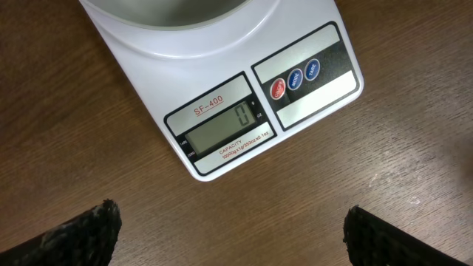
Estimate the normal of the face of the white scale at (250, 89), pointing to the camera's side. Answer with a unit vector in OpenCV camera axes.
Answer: x=0.12, y=0.26, z=-0.96
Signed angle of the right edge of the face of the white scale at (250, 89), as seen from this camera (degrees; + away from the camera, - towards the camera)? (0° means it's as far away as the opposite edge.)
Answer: 10
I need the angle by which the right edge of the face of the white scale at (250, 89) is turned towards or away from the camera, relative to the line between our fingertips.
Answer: away by 7°
